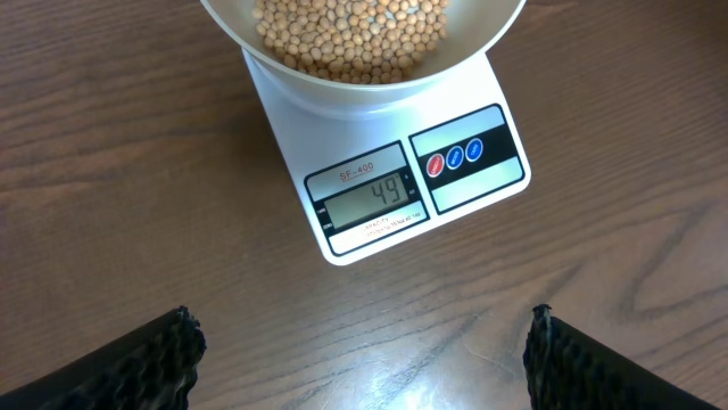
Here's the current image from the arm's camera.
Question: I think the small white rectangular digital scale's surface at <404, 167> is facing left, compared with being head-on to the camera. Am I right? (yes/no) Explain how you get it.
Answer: Normal (right, down, forward): x=0.10, y=0.00, z=-0.99
Result: no

